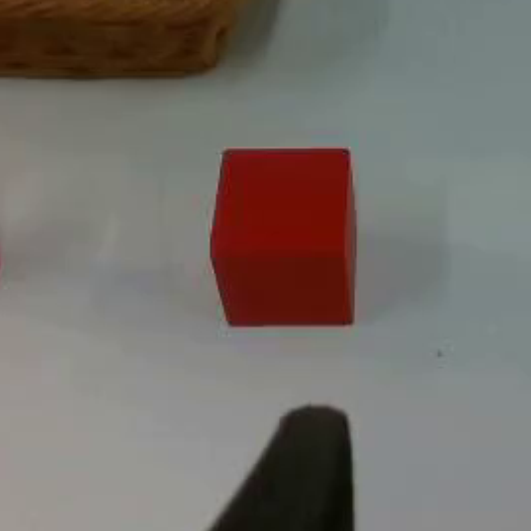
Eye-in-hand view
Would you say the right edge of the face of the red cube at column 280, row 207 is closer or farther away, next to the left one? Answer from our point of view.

closer

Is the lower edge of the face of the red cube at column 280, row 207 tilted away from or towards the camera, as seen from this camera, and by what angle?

towards the camera by 39°

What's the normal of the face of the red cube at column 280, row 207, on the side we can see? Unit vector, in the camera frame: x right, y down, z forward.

x=-0.14, y=-0.59, z=-0.79

